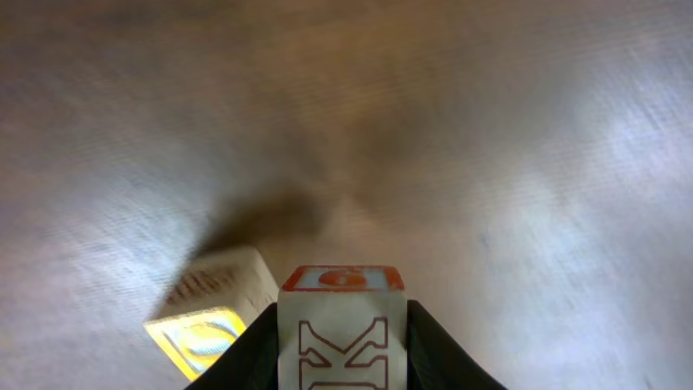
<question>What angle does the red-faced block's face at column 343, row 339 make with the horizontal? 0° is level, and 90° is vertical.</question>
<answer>24 degrees</answer>
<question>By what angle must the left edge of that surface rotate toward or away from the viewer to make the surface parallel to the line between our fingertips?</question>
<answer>0 degrees</answer>
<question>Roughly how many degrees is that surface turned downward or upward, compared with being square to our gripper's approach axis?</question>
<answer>21 degrees up</answer>
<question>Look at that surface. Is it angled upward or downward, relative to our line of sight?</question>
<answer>down</answer>
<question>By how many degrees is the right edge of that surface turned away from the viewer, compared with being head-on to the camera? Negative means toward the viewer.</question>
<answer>0</answer>
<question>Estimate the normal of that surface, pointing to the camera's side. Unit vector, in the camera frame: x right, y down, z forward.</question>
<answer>x=0.01, y=0.08, z=-1.00</answer>
